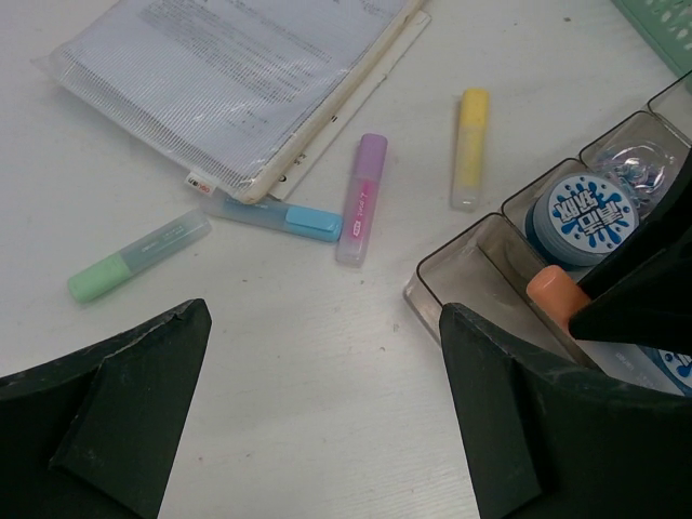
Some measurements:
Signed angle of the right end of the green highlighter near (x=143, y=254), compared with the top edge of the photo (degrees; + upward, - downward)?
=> 29
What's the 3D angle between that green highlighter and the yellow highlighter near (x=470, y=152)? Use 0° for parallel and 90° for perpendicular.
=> 46°
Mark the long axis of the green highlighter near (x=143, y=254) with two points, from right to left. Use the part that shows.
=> (x=207, y=219) and (x=71, y=294)
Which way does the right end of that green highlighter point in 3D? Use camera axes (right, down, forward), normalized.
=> [0.79, -0.52, 0.33]
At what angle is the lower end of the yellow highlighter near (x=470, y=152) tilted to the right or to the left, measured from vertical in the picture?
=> 6° left
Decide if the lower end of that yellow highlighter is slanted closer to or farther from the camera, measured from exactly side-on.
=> Closer
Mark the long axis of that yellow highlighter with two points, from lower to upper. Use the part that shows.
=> (x=464, y=211) and (x=476, y=89)
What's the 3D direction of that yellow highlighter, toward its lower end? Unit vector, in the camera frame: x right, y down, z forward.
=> [-0.16, 0.96, -0.23]
